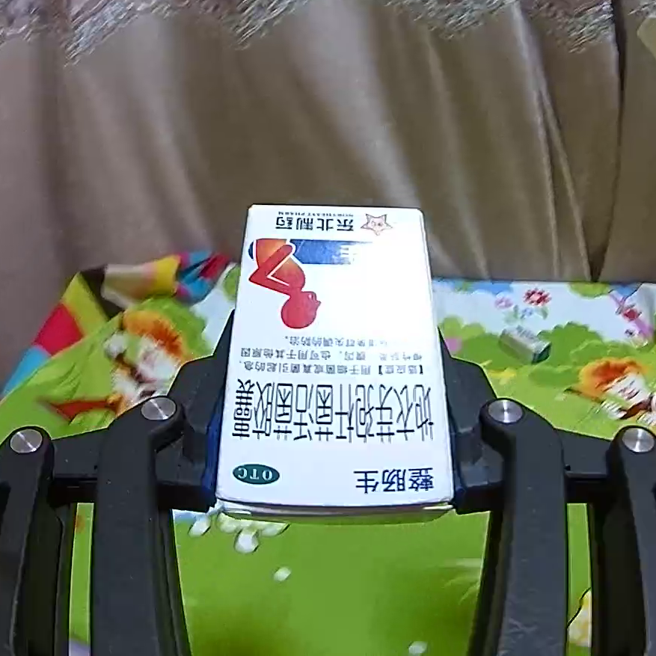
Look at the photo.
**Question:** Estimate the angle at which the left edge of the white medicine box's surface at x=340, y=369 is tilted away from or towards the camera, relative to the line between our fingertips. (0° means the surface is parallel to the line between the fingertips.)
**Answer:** 0 degrees

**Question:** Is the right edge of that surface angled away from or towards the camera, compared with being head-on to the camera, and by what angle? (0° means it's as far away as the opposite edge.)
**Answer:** Away by 2 degrees

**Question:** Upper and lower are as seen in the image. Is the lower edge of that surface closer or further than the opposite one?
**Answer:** Closer

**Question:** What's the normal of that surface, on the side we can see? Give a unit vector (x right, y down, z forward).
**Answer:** [0.01, -0.43, -0.90]

